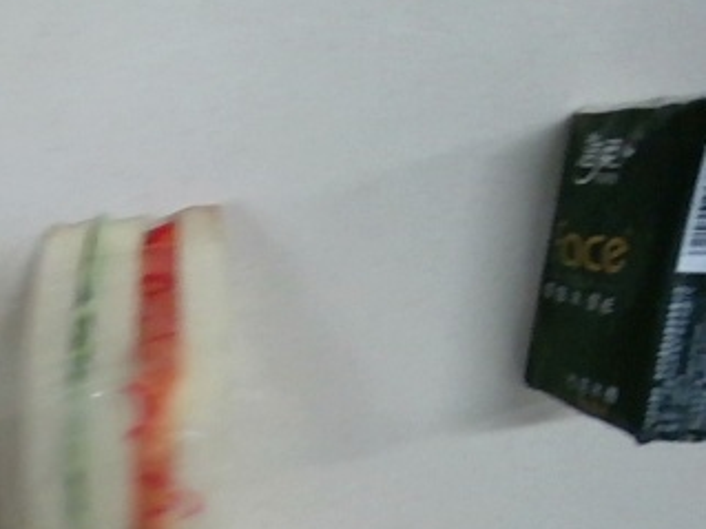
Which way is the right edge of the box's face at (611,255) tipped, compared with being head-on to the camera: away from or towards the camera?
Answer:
Towards.
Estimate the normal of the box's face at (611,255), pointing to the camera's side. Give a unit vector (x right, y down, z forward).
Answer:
(-0.93, -0.04, -0.35)
